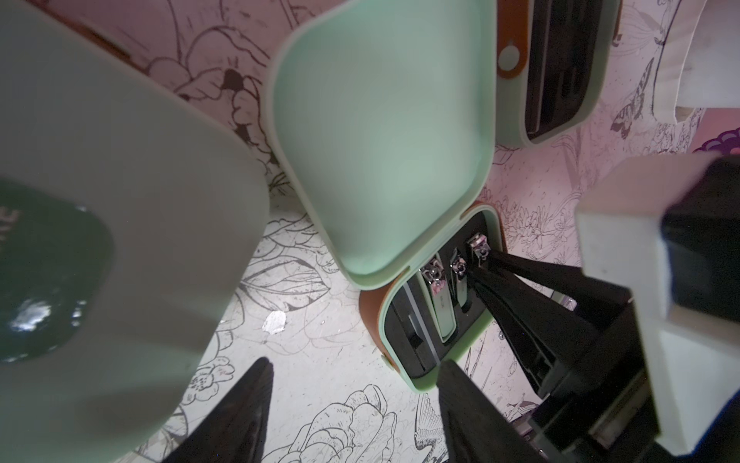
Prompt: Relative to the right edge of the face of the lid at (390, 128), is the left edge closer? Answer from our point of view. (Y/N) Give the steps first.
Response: Normal (right, down, forward): (0.46, 0.31, -0.83)
Result: Y

